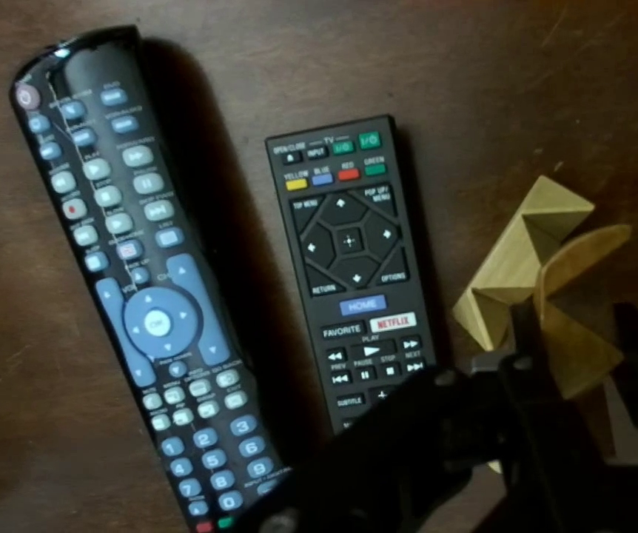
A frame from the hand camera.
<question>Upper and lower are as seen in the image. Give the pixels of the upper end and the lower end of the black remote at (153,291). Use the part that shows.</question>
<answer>(53,31) and (241,520)</answer>
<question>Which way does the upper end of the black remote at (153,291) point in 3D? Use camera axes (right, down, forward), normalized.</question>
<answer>x=-0.30, y=-0.95, z=-0.06</answer>
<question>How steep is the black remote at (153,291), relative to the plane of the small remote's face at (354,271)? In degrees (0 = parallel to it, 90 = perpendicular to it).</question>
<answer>0 degrees.</answer>
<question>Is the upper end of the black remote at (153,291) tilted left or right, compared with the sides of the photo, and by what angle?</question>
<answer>21 degrees left.</answer>
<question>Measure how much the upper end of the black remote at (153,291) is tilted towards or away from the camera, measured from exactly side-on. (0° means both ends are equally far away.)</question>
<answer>1 degree towards.</answer>
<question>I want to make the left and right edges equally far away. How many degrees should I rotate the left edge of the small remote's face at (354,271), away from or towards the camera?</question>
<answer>Turn it 13 degrees towards the camera.</answer>
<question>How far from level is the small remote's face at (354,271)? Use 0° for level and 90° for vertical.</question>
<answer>2 degrees.</answer>
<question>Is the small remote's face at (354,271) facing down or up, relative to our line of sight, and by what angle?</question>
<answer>9 degrees down.</answer>
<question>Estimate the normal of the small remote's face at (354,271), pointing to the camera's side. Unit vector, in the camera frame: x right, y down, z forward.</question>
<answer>x=-0.29, y=0.15, z=-0.95</answer>
